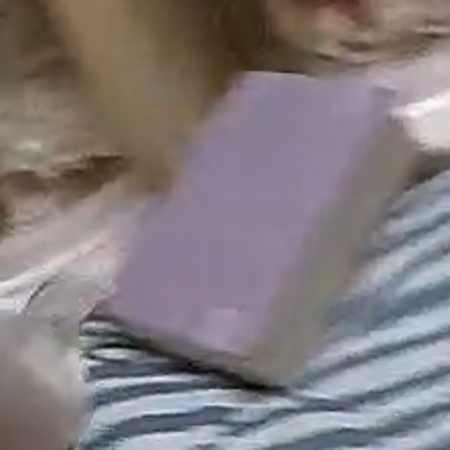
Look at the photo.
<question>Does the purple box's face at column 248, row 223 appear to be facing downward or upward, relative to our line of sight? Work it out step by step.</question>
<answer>Normal (right, down, forward): [-0.49, -0.56, -0.67]
Result: Upward</answer>
